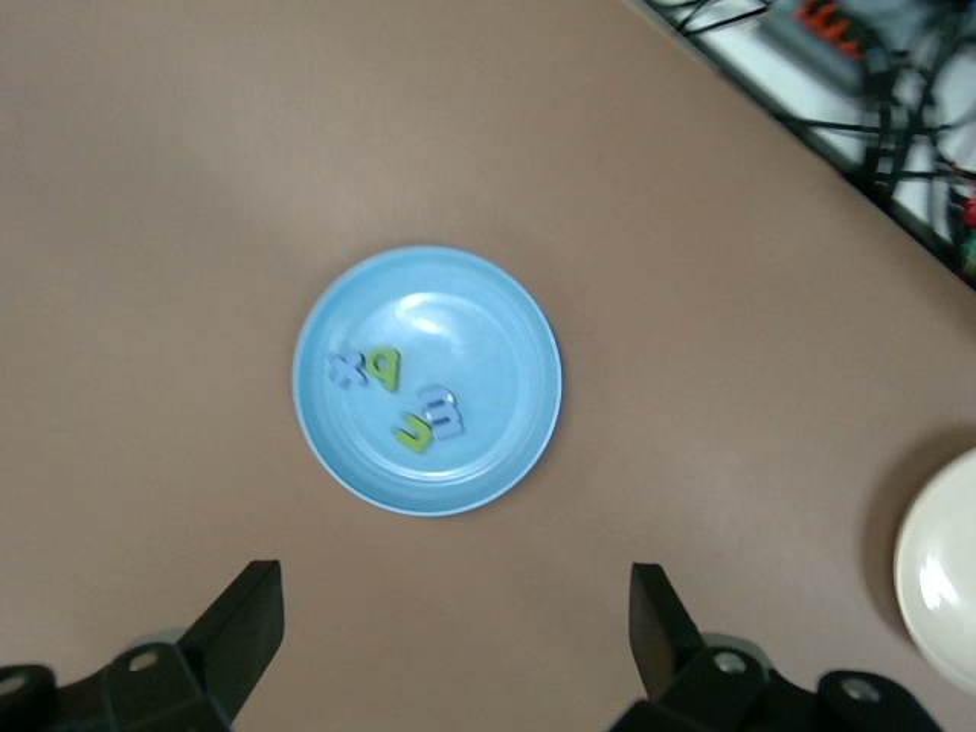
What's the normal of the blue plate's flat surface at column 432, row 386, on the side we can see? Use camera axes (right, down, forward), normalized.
(-0.03, 0.02, -1.00)
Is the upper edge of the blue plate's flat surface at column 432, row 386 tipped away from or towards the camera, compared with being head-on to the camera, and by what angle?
3° towards
